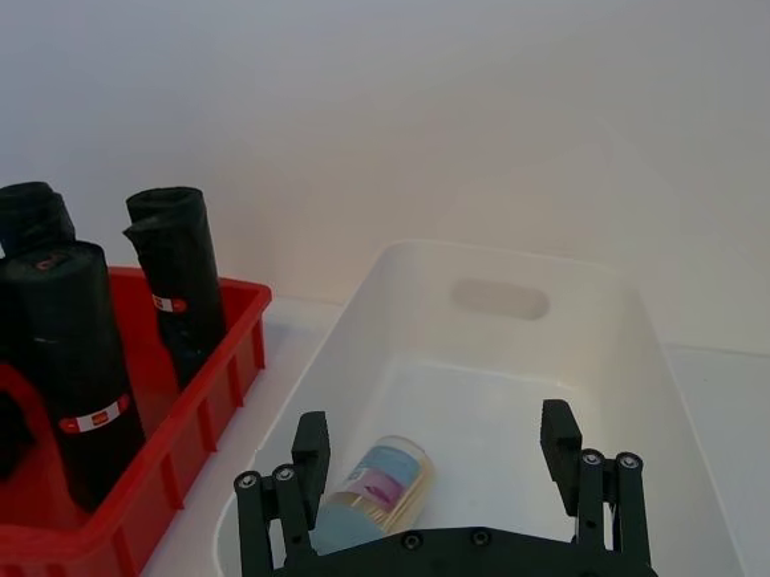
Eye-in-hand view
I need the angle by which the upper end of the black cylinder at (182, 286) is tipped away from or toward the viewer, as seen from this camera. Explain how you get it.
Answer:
Ends: upper (165, 187); lower (200, 383)
Axis, lower to upper (right, down, forward): x=0.02, y=-0.86, z=-0.50
Result: toward by 29°
